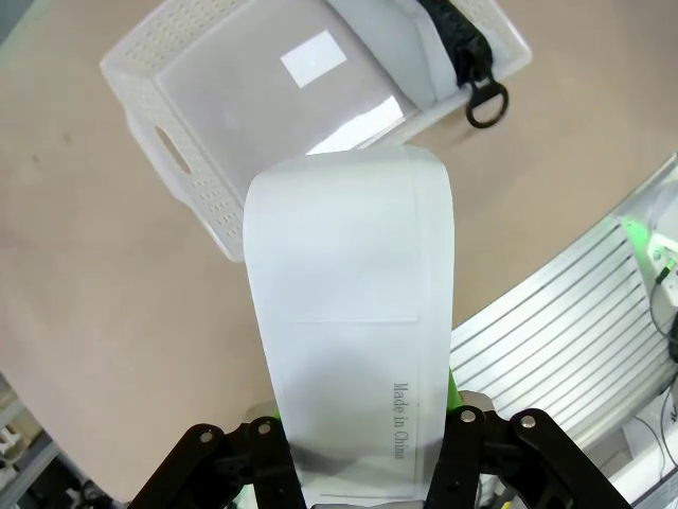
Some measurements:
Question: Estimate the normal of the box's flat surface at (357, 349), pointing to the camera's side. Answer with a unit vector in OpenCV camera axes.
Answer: x=-0.12, y=0.30, z=-0.95

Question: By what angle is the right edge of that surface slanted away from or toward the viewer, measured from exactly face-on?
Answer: 5° toward.

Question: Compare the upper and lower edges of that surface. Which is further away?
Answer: Lower.

